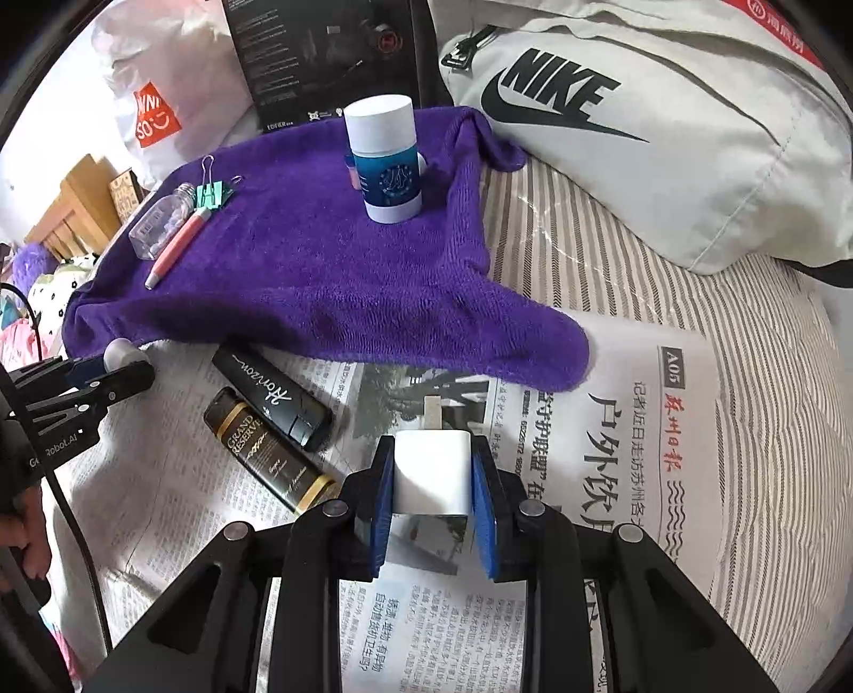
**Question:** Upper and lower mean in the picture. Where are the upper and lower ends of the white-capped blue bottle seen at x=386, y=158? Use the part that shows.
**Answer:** x=377, y=95 and x=396, y=222

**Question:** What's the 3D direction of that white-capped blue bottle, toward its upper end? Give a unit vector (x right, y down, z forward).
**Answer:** (-0.06, -0.51, -0.86)

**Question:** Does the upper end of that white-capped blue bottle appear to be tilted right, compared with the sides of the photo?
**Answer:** no

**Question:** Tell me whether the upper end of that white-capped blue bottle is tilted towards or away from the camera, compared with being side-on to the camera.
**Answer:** towards

